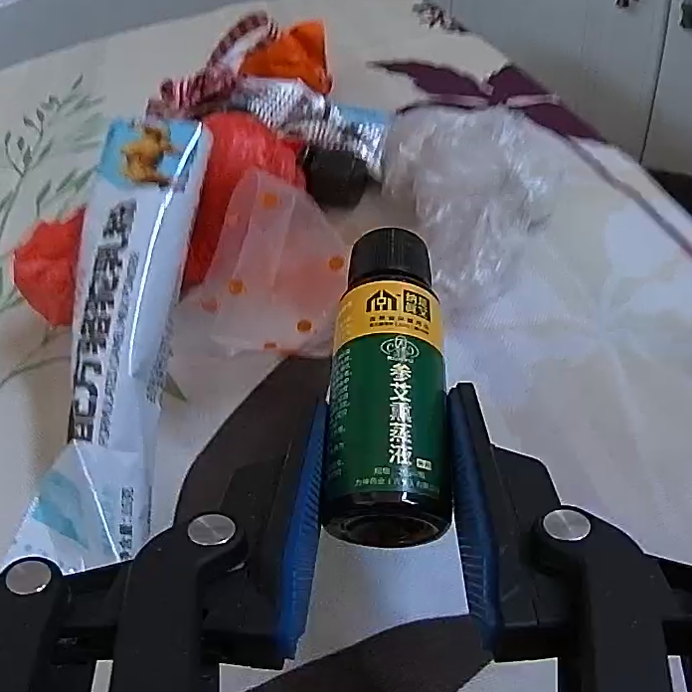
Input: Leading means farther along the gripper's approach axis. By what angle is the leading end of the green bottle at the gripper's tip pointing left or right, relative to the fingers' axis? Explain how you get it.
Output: Ends: upper (389,228); lower (385,547)
Axis, lower to upper (right, down, forward): [0.05, -0.82, 0.57]
Fingers: [0.05, -0.40, 0.92]
Result: 1 degree right
